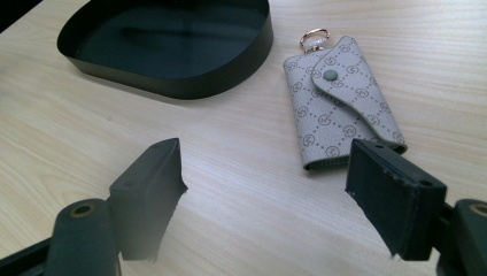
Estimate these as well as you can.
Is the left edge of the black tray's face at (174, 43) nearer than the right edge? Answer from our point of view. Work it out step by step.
Normal (right, down, forward): (-0.25, -0.49, -0.83)
Result: no
